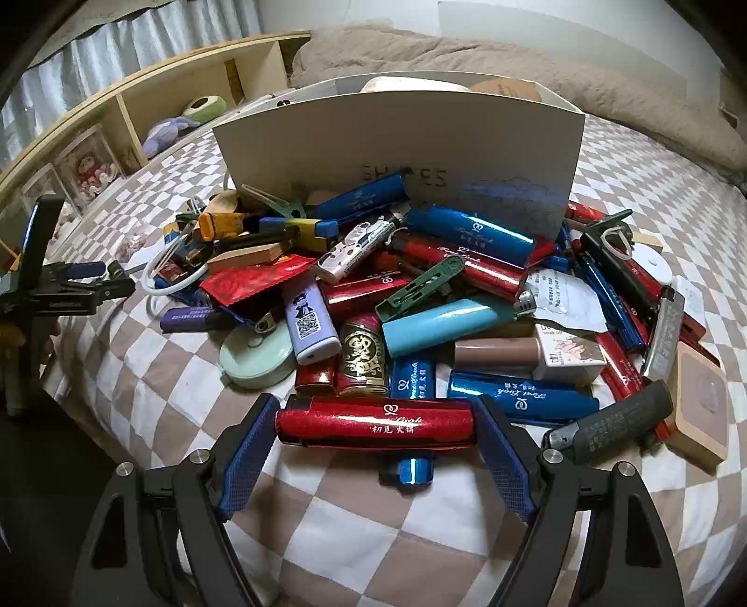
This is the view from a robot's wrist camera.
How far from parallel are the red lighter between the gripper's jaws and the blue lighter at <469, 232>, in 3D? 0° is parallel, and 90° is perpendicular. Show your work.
Ends: right <474, 421>; left <275, 419>
Axis, left to right (right, down, forward): [1.00, 0.01, -0.01]
Other ends: right <531, 255>; left <406, 212>
Other axis, left to right: [0.76, 0.39, -0.52]
Result: 39°
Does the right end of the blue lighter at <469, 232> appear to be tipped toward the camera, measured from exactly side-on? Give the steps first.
Ends: right <531, 255>; left <406, 212>
Axis, left to right (right, down, forward): [0.76, 0.39, -0.52]
Result: yes
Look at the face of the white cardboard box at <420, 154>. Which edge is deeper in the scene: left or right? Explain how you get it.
Normal (right, down, forward): [-0.36, 0.72, -0.60]
Result: the left edge
